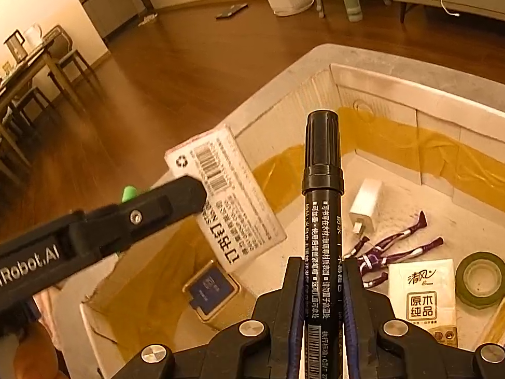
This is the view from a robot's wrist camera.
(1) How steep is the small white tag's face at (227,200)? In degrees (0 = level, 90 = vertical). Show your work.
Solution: Normal (right, down, forward): [0.22, -0.11, -0.97]
Up: [-0.42, -0.61, -0.67]
Result: 52 degrees
